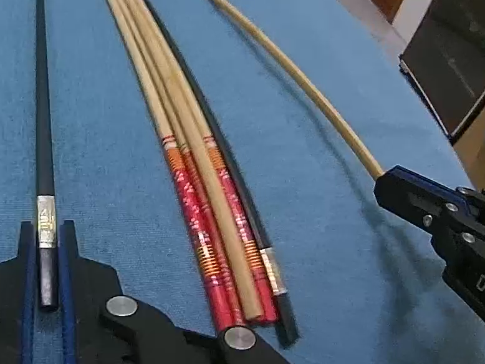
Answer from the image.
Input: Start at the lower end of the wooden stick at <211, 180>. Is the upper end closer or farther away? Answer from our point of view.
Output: farther away
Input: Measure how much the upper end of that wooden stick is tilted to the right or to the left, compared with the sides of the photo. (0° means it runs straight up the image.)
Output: to the left by 20°
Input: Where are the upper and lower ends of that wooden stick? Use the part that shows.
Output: <153, 45> and <254, 320>
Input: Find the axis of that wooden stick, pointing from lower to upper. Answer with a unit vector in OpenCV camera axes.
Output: x=-0.36, y=-0.82, z=0.44
